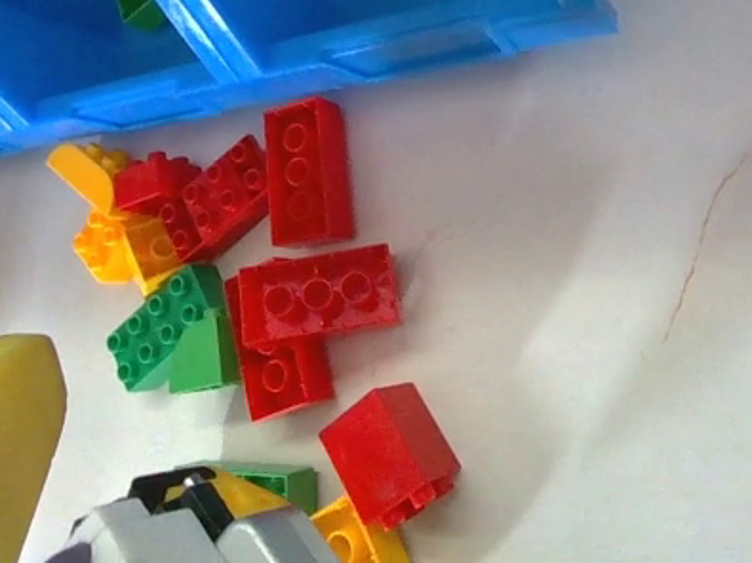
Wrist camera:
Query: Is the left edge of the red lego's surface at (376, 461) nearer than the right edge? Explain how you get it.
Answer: Normal (right, down, forward): x=-0.47, y=-0.05, z=-0.88
Result: no
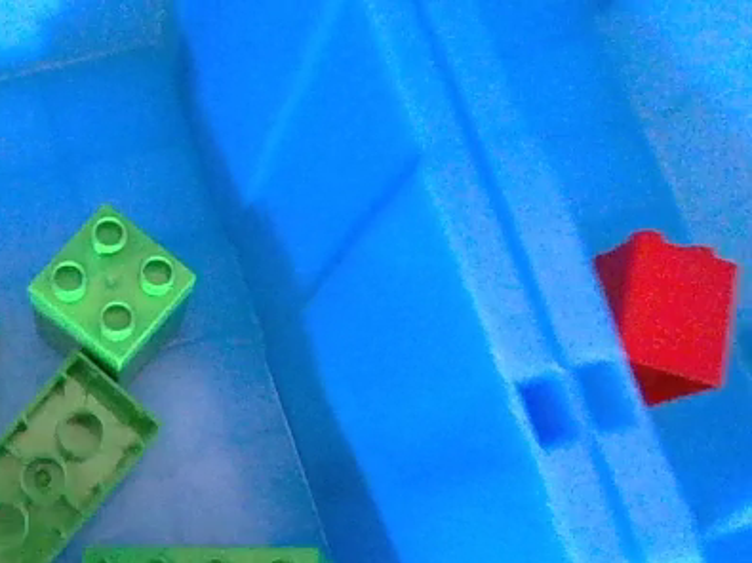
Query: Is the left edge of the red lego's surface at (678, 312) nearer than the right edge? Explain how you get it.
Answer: Normal (right, down, forward): x=0.33, y=-0.36, z=-0.87
Result: yes
